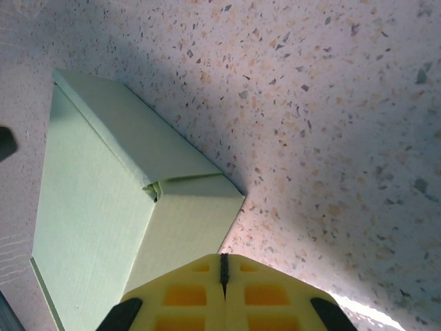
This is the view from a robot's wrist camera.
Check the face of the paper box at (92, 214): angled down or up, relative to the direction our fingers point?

Up.

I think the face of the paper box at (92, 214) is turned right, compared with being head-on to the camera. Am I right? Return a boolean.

False

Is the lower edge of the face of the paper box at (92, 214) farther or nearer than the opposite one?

Farther.

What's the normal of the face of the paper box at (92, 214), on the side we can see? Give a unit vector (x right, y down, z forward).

(-0.64, 0.09, -0.76)

